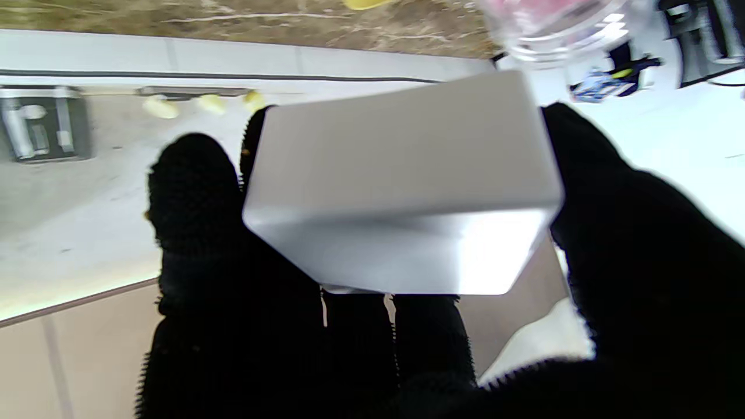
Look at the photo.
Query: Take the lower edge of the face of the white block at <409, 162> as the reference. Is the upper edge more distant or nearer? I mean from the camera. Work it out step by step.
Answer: Normal (right, down, forward): x=-0.15, y=-0.37, z=-0.92
Result: more distant
